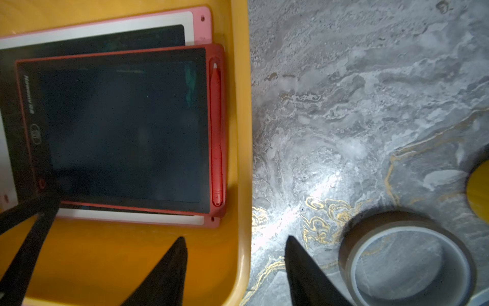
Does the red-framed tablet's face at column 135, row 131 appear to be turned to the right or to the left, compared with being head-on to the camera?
To the left.
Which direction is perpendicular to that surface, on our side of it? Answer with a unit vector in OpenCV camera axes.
(-0.11, 0.16, -0.98)
